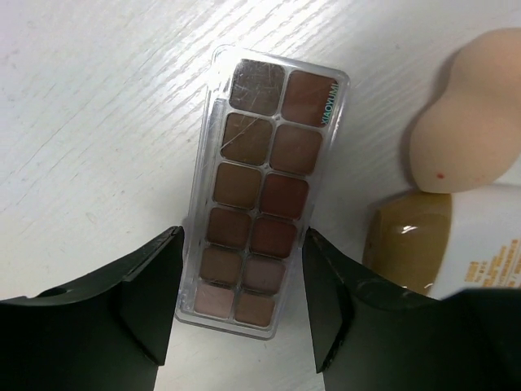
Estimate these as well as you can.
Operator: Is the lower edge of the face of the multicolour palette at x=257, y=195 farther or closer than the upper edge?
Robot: Farther
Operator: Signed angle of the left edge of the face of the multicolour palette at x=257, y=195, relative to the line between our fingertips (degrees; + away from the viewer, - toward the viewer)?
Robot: 4
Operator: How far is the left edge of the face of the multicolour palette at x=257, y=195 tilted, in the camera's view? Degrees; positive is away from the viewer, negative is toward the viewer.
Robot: 5
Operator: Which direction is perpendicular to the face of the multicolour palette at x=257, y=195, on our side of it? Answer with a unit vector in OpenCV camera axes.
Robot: x=-0.07, y=0.32, z=-0.94
